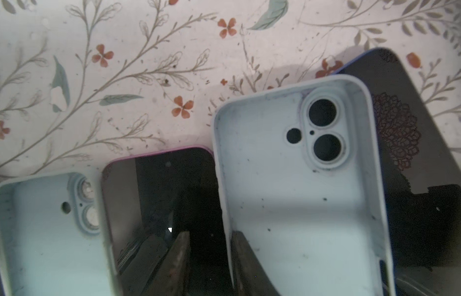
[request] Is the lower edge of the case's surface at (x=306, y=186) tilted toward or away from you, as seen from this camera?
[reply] Away.
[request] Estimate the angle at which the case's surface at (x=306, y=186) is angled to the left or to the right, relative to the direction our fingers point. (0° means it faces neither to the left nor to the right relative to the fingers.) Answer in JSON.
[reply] {"direction": "left", "degrees": 11}
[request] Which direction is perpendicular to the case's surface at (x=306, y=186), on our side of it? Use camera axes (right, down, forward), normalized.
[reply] [-0.04, 0.07, -1.00]
